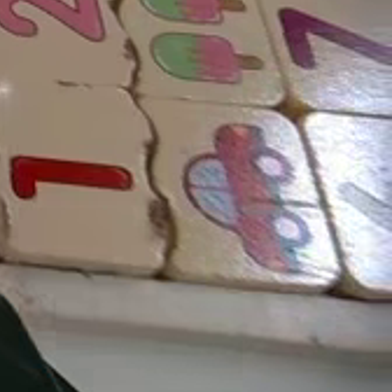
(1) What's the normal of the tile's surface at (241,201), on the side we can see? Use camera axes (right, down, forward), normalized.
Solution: (0.48, -0.50, -0.72)
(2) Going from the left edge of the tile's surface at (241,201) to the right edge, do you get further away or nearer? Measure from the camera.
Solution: further away
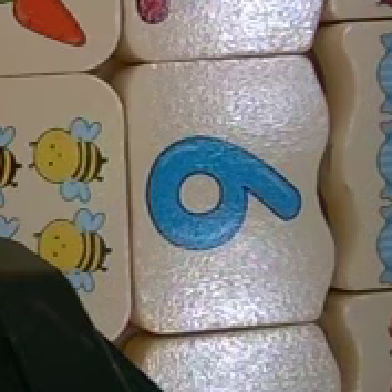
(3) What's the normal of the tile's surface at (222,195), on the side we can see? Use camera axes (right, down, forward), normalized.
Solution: (0.55, 0.06, -0.84)
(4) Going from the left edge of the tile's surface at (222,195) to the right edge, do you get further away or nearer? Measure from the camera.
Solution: further away
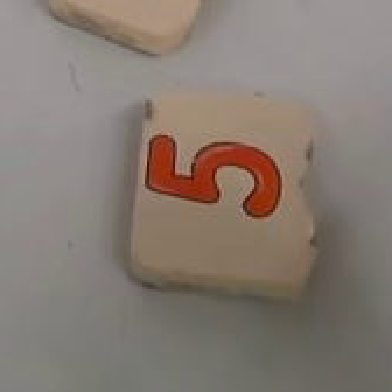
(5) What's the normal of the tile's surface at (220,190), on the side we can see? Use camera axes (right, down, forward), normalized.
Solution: (0.12, -0.59, -0.80)
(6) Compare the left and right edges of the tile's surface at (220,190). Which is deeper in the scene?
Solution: the right edge
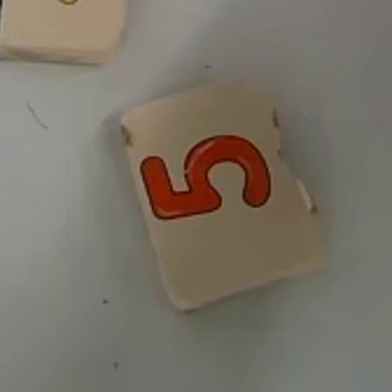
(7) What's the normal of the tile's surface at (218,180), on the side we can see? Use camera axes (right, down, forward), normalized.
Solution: (0.05, -0.44, -0.90)
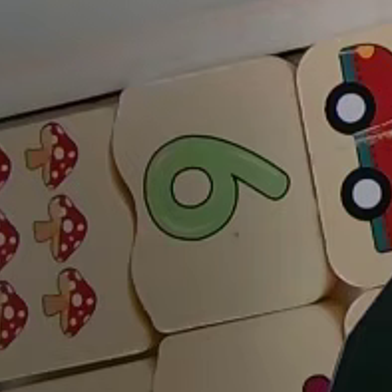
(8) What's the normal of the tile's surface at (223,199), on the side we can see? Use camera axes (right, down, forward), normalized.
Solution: (-0.48, 0.00, -0.88)
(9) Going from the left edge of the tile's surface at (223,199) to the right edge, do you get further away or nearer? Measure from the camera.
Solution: nearer
